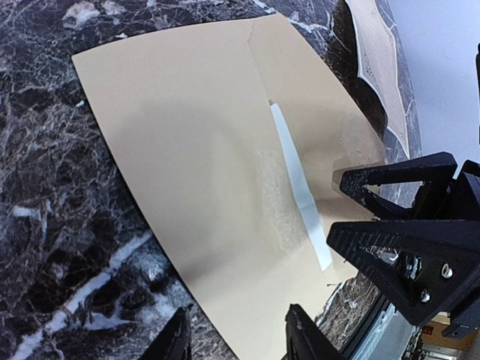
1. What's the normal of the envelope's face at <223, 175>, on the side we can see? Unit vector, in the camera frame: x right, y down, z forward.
(0.64, 0.01, -0.77)
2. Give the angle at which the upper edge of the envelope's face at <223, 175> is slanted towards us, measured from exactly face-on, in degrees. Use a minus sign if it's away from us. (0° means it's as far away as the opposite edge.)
-1
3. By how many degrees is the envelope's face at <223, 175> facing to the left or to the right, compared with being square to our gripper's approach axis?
41° right
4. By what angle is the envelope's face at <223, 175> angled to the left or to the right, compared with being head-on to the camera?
36° right
